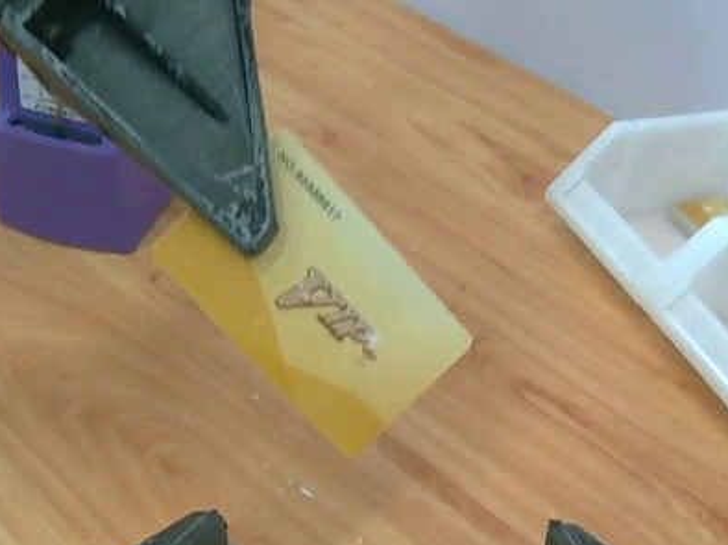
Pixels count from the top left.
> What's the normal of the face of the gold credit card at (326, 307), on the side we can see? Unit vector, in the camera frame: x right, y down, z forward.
x=0.08, y=-0.08, z=-0.99
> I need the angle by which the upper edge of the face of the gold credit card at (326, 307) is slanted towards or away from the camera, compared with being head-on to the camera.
2 degrees away
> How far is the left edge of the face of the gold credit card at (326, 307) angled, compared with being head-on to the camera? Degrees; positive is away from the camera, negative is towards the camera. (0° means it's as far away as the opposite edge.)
-2
